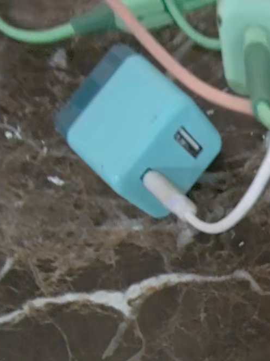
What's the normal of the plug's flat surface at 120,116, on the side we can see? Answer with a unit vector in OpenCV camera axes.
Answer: (-0.54, -0.32, -0.78)
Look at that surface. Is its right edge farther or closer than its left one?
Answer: closer
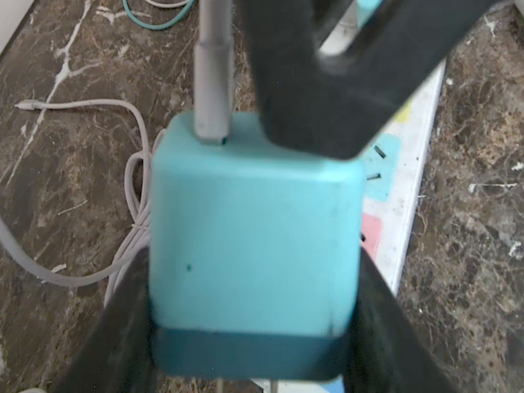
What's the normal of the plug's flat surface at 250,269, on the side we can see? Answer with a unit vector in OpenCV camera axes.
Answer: (0.00, 0.49, -0.87)
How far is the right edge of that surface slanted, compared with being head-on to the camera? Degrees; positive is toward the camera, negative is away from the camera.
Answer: 2
